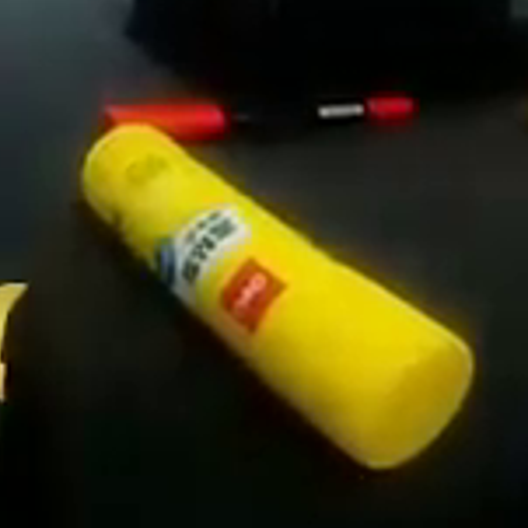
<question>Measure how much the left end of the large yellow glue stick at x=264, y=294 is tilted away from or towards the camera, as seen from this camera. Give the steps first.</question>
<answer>Ends: left x=100, y=140; right x=441, y=432
Axis, right to left (right, down, forward): (-0.57, -0.48, 0.67)
Result: 45° away</answer>
